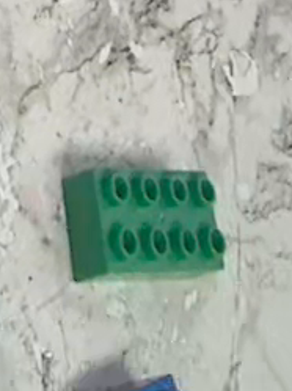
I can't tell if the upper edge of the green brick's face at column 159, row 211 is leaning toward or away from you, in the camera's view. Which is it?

away

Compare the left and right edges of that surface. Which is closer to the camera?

left

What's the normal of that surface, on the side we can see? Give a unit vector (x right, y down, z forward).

x=0.68, y=-0.25, z=-0.69

